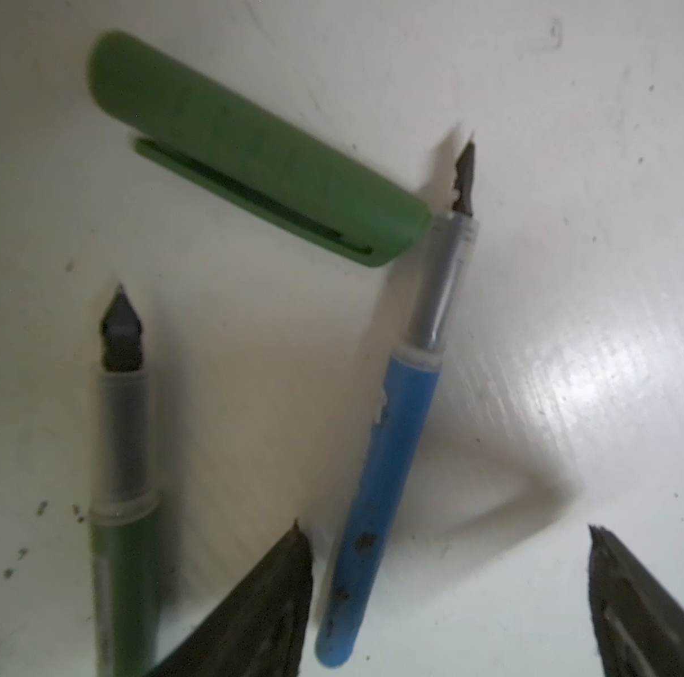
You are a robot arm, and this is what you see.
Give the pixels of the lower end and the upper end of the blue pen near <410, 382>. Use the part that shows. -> <327, 666> and <481, 145>
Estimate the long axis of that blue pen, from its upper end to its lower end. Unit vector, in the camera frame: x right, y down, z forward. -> [-0.25, 0.93, 0.25]
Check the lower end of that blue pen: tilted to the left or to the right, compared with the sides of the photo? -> to the left
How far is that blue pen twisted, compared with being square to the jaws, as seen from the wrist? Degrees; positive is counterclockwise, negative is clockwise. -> -19
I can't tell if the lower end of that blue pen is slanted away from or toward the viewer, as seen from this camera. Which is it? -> away from the viewer
